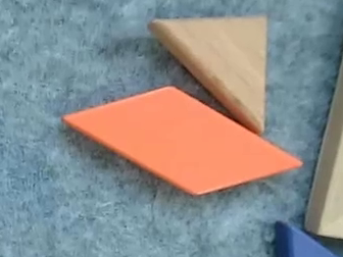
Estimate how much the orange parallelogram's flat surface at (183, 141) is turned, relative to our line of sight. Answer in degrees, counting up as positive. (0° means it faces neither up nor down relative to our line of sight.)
1

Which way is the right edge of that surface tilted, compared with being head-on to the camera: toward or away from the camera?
away

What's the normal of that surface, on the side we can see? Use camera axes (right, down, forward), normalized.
[0.26, -0.04, -0.97]

